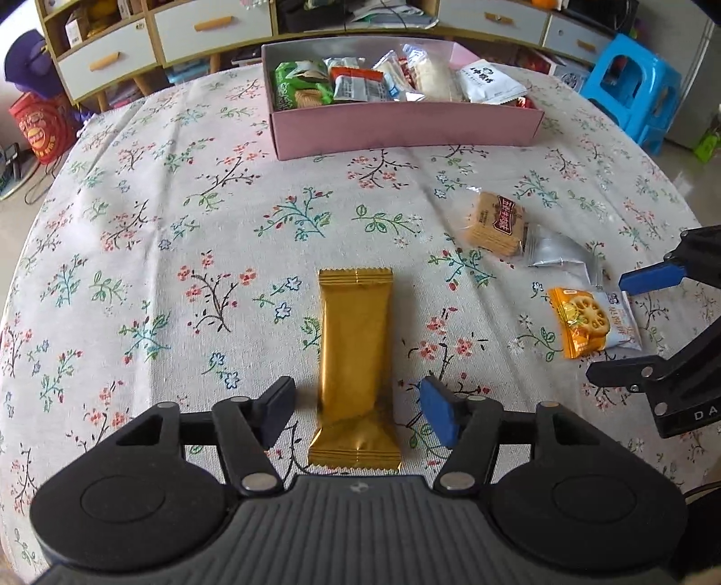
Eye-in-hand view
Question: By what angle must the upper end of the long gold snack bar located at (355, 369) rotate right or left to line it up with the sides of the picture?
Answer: turn it 1° right

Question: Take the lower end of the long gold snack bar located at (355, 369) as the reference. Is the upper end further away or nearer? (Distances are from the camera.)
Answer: further away

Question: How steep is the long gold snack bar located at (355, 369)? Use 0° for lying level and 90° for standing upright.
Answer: 7°

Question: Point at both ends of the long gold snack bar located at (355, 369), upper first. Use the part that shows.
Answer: (354, 268) and (357, 470)

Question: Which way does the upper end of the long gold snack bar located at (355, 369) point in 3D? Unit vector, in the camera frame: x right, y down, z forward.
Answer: [-0.02, -0.92, 0.40]

